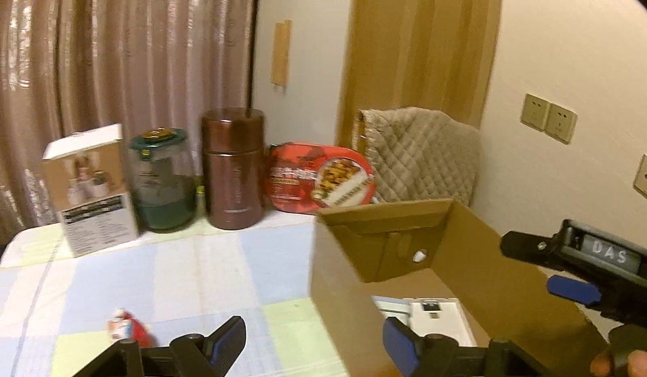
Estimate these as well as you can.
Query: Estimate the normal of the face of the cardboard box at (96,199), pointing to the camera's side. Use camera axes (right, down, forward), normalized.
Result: x=0.58, y=0.41, z=-0.71
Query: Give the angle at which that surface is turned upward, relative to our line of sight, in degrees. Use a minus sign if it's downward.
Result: -24
